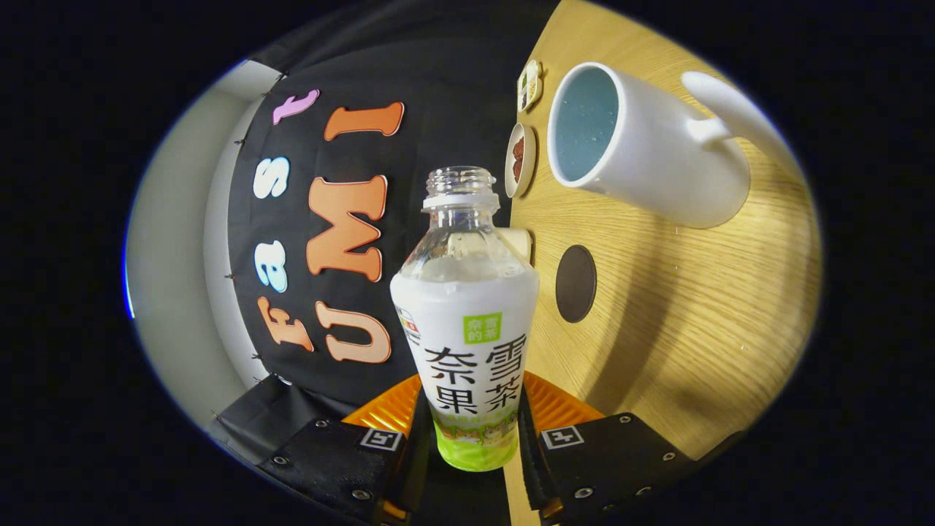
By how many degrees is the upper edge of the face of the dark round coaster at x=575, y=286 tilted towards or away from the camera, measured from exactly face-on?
5 deg away from the camera
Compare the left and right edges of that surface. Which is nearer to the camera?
The right edge
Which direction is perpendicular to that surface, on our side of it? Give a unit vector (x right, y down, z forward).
x=-1.00, y=-0.07, z=-0.07
